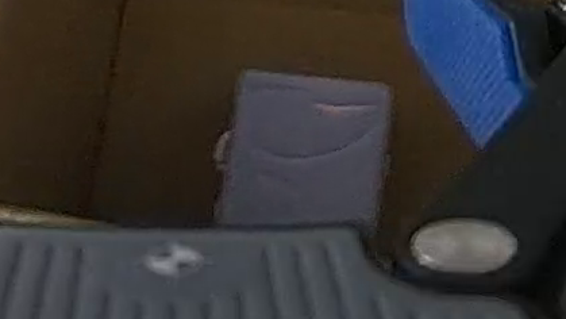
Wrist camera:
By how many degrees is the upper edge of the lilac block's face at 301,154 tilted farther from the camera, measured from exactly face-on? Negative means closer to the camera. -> 4
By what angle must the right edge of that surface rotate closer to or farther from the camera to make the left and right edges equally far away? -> Turn it 7 degrees farther from the camera
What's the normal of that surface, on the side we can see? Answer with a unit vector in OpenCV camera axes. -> x=-0.14, y=-0.06, z=-0.99
